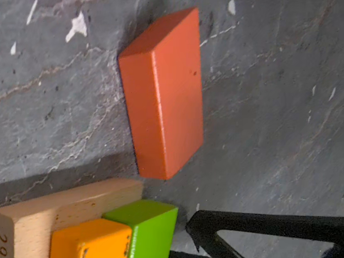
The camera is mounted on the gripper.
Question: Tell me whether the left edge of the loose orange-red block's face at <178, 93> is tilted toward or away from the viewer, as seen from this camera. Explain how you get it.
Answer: Normal (right, down, forward): x=0.88, y=0.10, z=-0.45
Result: Toward

